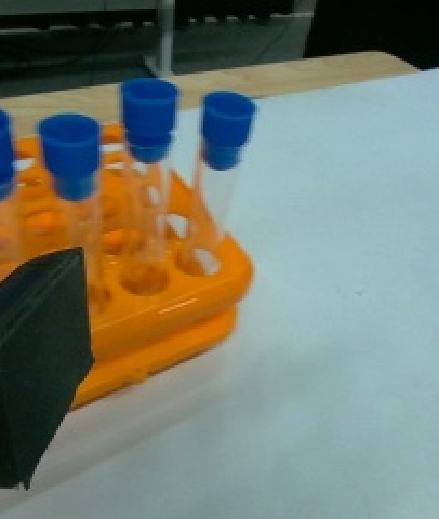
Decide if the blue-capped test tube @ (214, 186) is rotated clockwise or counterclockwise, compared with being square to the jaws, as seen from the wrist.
clockwise
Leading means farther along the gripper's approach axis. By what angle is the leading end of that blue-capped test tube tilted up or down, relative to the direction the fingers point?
58° down
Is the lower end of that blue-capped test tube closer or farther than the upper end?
farther
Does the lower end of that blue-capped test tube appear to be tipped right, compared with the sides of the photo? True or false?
false
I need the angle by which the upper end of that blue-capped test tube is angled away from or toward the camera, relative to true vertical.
5° toward
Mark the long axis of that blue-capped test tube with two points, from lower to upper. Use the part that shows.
(196, 274) and (233, 92)
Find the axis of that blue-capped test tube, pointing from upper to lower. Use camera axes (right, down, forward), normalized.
x=-0.16, y=0.64, z=0.75
